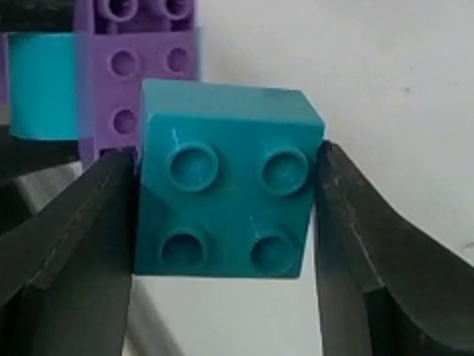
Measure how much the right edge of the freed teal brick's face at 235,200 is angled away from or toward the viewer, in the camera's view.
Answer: 8° away.
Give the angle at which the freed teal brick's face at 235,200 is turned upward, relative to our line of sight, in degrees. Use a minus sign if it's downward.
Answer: -21
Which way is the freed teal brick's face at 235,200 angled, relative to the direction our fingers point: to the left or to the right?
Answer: Right.
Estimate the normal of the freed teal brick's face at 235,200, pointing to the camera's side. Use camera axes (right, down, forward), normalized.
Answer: x=0.14, y=0.33, z=-0.93
